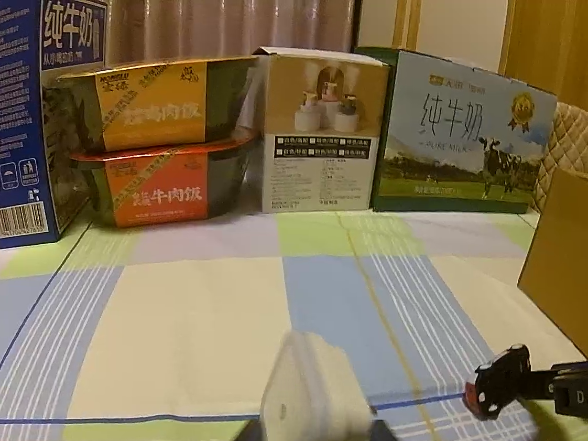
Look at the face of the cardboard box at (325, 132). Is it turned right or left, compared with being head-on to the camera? right
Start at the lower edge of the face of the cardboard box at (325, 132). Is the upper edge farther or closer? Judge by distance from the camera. closer
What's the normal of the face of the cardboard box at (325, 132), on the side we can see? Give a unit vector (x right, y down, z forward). [0.23, 0.39, -0.89]
